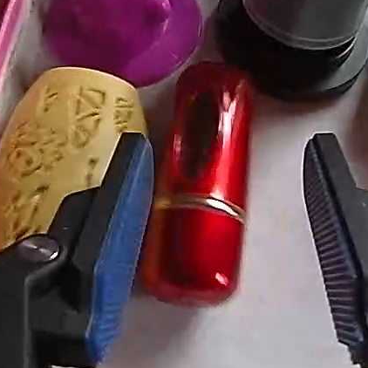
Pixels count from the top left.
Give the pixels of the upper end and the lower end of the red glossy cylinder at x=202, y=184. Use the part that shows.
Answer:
x=220, y=62 and x=184, y=304
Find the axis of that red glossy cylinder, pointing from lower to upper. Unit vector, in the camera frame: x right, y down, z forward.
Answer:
[0.15, -0.90, 0.40]
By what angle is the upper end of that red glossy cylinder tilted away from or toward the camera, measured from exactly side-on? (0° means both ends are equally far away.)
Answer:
away by 25 degrees
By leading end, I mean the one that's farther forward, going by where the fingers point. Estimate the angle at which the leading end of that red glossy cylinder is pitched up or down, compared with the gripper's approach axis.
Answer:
up by 31 degrees
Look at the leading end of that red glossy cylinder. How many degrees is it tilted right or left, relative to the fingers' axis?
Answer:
right by 8 degrees
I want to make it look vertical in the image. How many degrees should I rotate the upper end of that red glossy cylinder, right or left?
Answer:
turn it left by 8 degrees
